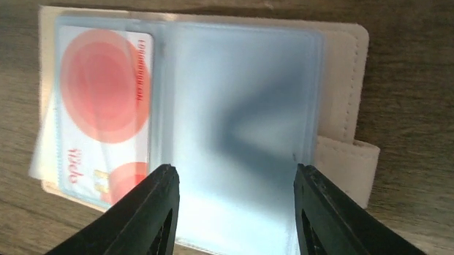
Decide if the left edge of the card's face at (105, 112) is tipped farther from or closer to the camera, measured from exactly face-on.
Farther from the camera.
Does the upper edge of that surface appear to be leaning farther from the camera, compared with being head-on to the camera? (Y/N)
N
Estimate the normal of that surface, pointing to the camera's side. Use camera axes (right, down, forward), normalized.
(-0.38, 0.26, -0.89)
